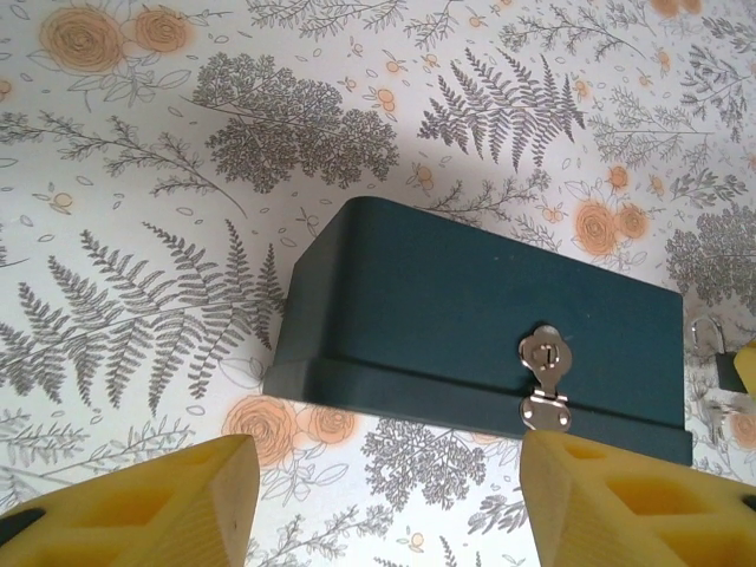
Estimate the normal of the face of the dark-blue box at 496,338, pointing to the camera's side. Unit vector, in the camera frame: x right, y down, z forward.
[0.35, -0.22, -0.91]
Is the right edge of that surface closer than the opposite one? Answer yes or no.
no
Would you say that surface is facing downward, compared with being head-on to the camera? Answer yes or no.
no
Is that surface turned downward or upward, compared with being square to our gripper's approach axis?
up
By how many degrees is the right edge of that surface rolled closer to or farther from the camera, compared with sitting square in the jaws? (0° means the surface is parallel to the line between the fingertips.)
22 degrees farther
